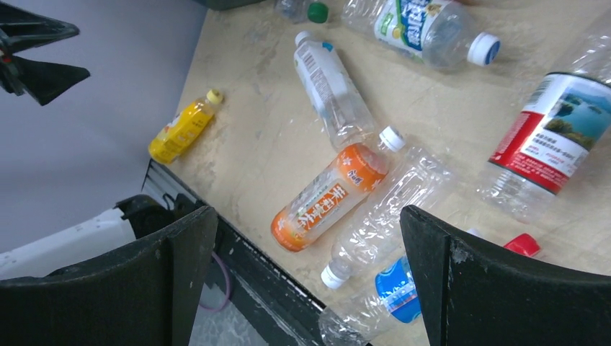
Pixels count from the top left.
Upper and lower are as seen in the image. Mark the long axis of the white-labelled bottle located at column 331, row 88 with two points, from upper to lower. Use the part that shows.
column 301, row 31 and column 359, row 142
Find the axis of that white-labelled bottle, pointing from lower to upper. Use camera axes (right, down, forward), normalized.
x=-0.34, y=-0.83, z=0.44
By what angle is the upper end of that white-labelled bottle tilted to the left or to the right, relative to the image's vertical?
to the left by 28 degrees
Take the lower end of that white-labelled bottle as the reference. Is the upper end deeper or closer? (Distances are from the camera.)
deeper
